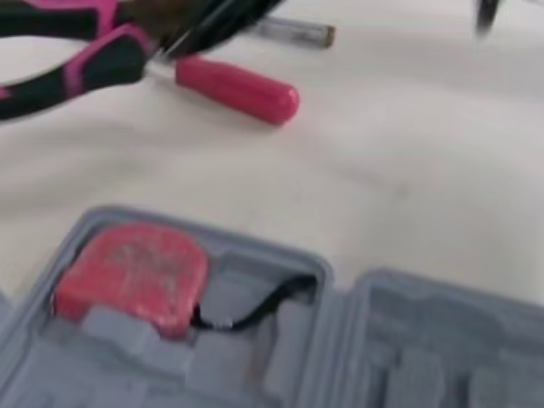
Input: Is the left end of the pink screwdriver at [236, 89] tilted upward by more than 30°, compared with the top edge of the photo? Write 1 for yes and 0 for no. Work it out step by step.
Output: Ends: left [175, 66]; right [297, 112]
Result: 0
